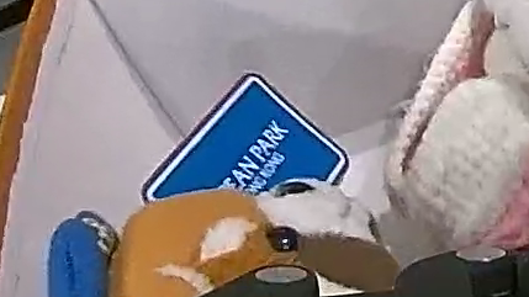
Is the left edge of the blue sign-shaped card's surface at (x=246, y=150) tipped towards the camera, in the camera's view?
yes

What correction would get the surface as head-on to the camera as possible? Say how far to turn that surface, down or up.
turn it down by 32°

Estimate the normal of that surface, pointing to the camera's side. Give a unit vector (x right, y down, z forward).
[0.40, -0.49, -0.77]

